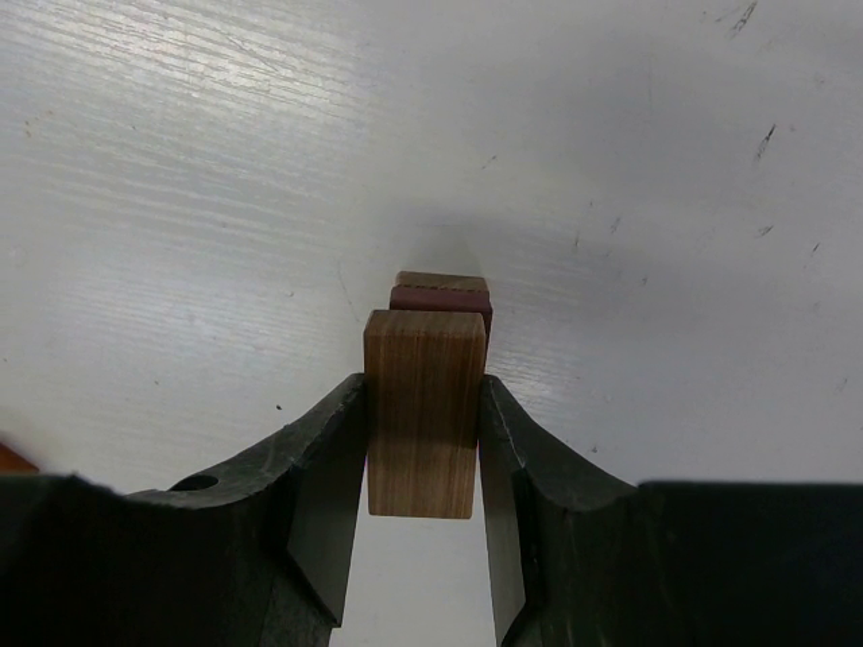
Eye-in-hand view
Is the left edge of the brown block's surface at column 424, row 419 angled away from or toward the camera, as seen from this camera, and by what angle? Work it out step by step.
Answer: Normal (right, down, forward): (-0.04, 0.36, -0.93)
Result: away from the camera by 3°
